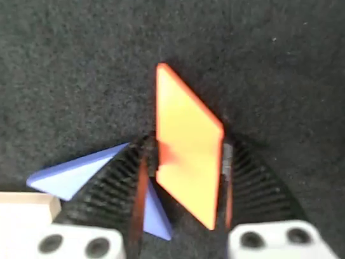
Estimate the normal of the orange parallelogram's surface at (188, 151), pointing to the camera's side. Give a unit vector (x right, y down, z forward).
(-0.16, 0.43, -0.89)
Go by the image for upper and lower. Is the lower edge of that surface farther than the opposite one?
yes
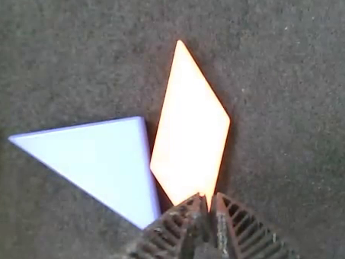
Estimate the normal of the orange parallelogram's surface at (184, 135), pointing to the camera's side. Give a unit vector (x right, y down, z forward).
(-0.33, -0.08, -0.94)
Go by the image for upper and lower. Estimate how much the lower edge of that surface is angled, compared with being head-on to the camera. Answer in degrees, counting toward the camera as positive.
4
